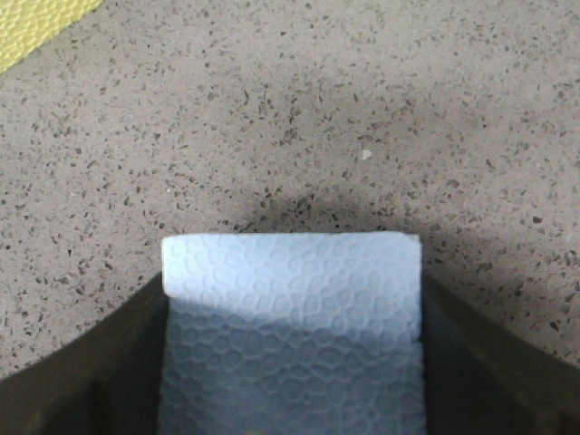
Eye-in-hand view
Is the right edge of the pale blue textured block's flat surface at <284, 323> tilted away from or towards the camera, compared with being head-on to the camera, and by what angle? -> 3° towards.
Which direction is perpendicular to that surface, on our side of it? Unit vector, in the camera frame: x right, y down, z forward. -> (-0.04, -0.16, -0.99)
